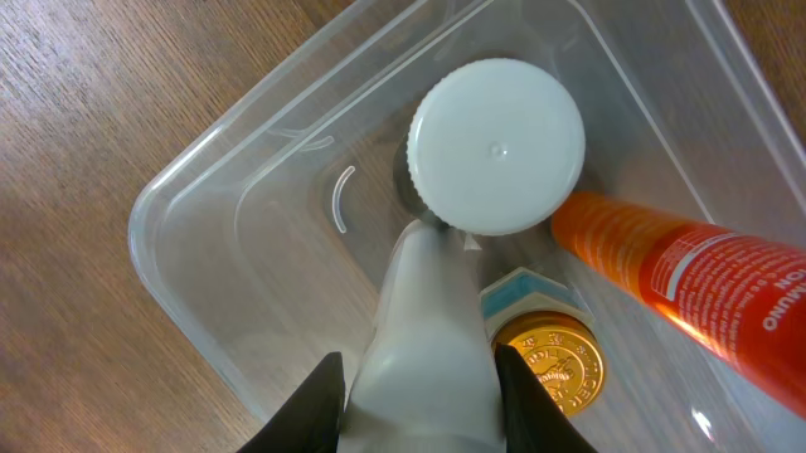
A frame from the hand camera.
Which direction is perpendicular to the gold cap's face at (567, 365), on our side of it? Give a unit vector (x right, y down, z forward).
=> x=-0.05, y=0.26, z=-0.97
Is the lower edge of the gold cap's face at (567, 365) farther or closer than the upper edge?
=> farther
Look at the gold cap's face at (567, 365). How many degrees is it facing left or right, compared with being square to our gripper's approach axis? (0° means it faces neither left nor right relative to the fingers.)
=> left by 3 deg
